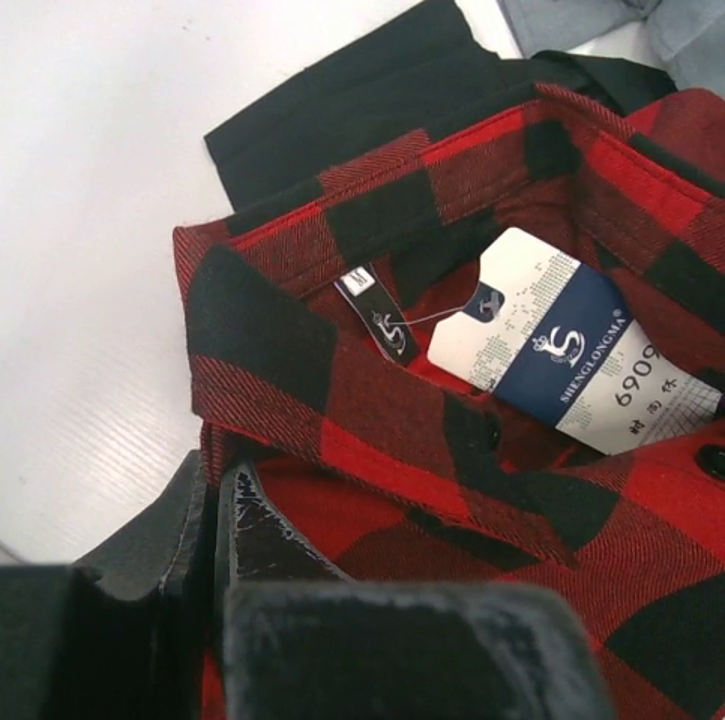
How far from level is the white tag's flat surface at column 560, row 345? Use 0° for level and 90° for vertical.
9°.
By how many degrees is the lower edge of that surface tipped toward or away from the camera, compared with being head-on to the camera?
5° away.
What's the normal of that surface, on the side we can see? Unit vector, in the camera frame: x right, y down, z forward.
x=0.03, y=0.11, z=-0.99
